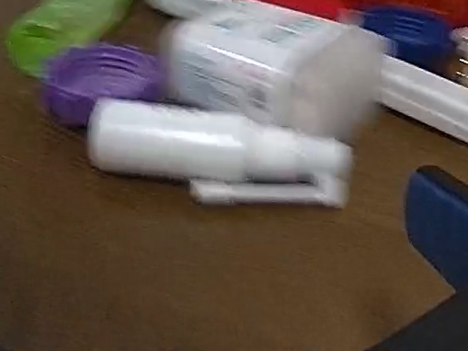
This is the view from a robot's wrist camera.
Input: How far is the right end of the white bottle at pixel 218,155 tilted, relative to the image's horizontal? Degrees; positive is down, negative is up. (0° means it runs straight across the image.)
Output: 12
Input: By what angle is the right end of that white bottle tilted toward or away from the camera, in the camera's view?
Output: away from the camera by 4 deg
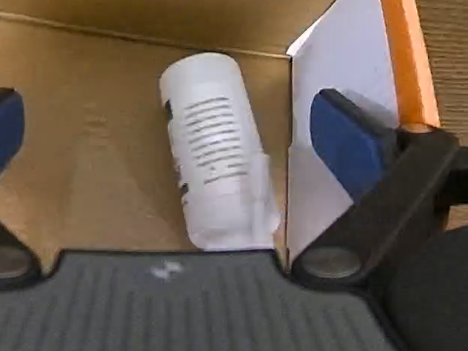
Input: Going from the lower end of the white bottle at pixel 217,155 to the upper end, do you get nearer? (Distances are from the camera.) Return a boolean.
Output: false
